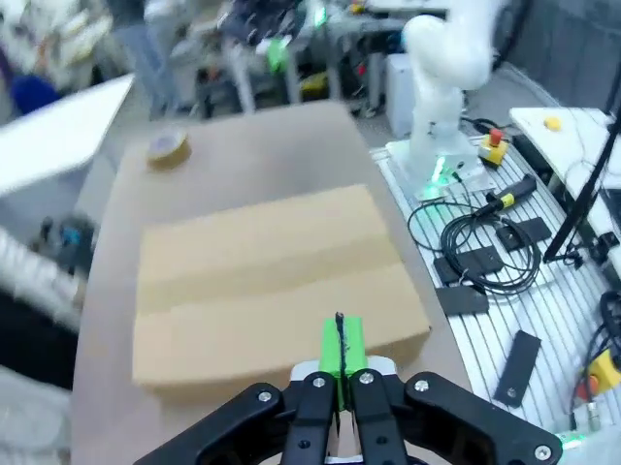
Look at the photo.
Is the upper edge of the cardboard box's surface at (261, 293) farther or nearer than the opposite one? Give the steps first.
Normal (right, down, forward): x=-0.07, y=-0.63, z=-0.77
Result: Farther

